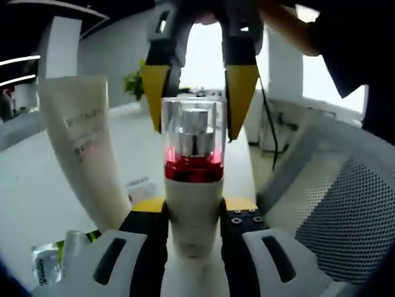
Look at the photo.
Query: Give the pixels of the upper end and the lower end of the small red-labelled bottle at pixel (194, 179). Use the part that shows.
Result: (194, 97) and (193, 259)
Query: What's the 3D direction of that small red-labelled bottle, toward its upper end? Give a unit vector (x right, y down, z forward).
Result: [0.00, -0.98, -0.22]
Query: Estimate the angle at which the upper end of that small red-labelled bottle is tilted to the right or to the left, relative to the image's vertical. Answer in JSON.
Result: {"direction": "none", "degrees": 0}
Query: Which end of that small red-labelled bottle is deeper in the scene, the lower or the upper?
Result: Lower.
